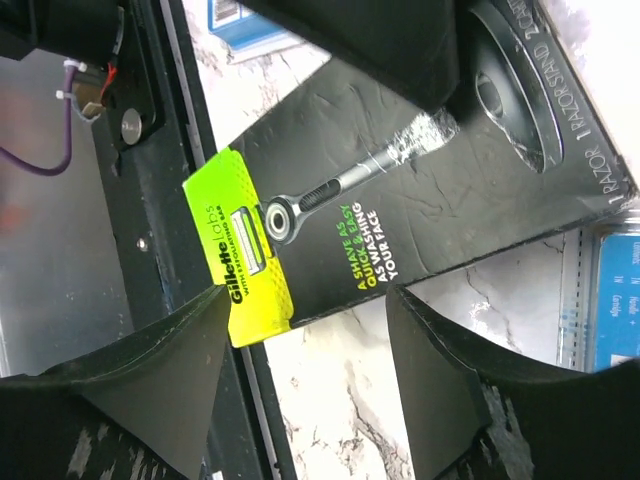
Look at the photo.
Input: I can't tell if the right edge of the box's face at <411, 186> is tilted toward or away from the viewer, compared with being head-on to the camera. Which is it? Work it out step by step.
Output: Normal (right, down, forward): (-0.59, 0.08, -0.80)
Result: toward
